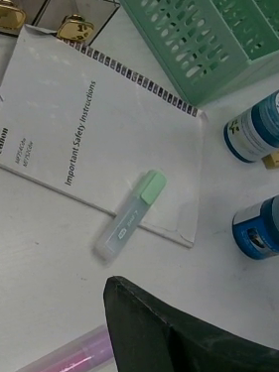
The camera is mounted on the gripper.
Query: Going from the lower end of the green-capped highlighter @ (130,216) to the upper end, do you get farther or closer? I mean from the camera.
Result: Farther
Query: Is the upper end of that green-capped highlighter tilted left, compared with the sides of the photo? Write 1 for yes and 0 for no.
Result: 0
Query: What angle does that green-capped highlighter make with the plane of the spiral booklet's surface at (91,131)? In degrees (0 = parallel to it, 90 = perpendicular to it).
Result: 3°
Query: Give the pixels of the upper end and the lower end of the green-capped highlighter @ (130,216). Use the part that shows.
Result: (160,172) and (101,257)
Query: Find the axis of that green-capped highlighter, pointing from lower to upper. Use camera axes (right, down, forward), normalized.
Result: [0.45, -0.67, 0.59]
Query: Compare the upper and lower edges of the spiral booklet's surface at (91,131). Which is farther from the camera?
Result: Upper
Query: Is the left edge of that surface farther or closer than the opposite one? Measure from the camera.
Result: Closer
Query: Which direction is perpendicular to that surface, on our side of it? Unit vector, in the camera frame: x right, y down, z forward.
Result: [0.61, -0.31, -0.73]
